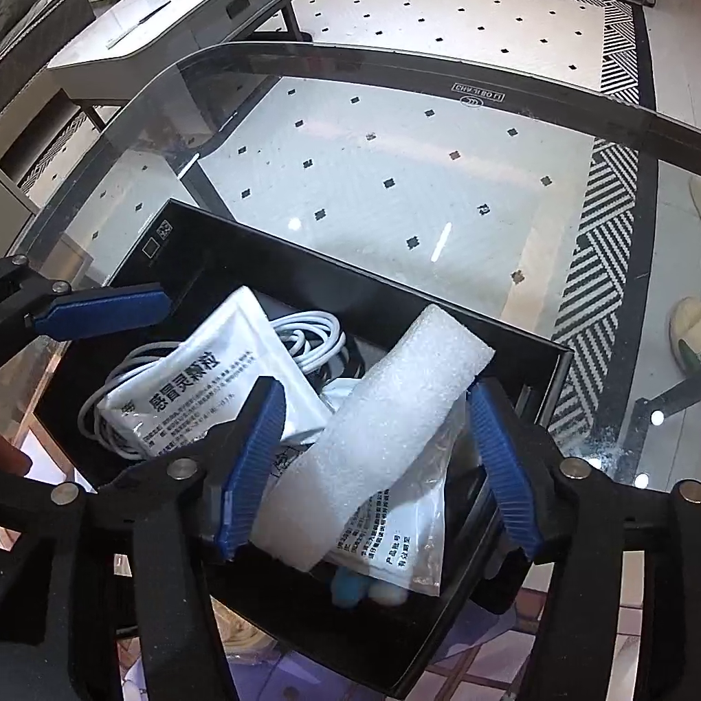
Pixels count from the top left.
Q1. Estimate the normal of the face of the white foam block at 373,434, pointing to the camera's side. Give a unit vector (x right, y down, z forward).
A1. [-0.12, -0.08, -0.99]

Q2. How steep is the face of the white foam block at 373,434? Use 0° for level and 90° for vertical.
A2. 15 deg.

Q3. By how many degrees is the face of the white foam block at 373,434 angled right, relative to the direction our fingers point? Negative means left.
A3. -4

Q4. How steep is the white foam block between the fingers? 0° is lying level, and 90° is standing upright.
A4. 7 deg.

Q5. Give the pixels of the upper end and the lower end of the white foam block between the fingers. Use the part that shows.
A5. 466,328 and 263,551

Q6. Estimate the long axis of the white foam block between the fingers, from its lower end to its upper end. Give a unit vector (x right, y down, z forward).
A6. [0.66, -0.75, -0.02]

